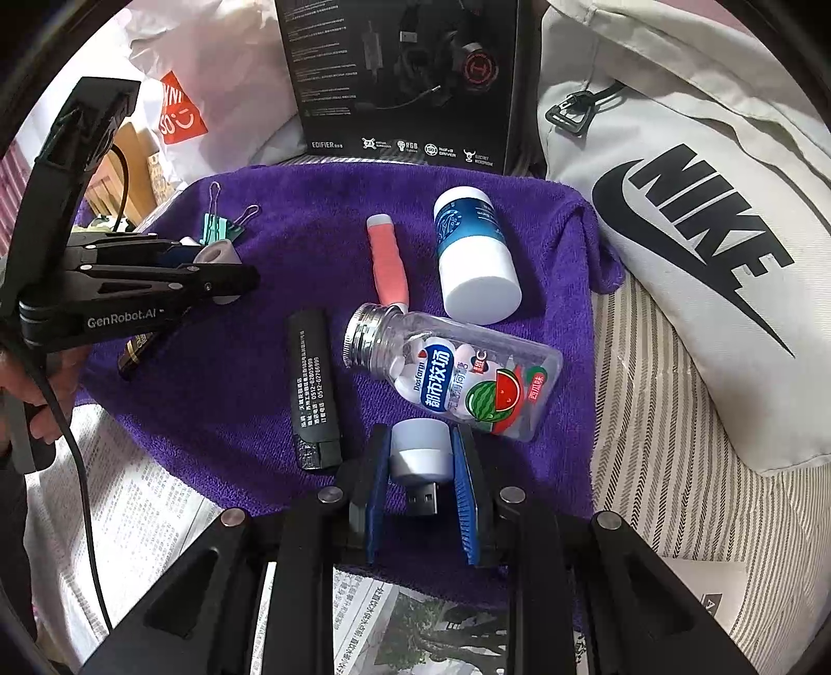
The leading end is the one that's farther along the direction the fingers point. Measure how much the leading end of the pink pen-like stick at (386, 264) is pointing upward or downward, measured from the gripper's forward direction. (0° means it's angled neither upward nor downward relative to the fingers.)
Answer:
Upward by 45°
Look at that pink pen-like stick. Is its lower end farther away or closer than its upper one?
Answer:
Closer
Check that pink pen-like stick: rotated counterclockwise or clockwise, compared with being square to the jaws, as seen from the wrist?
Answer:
Counterclockwise
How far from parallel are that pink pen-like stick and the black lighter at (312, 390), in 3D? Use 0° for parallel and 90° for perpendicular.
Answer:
1°
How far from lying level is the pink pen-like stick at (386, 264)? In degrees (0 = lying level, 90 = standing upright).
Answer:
0°
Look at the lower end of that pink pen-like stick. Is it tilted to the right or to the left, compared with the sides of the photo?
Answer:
To the right
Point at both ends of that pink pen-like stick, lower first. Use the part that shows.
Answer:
(396, 314) and (377, 214)
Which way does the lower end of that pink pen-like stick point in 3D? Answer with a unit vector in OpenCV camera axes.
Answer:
(0.19, 0.82, -0.54)
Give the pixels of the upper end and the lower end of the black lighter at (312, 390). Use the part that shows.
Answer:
(309, 309) and (320, 470)
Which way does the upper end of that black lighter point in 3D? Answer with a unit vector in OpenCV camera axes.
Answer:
(-0.21, -0.82, 0.54)
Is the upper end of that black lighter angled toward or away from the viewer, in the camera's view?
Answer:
Away from the viewer
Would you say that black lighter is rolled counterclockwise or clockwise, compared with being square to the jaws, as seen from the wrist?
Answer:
Counterclockwise
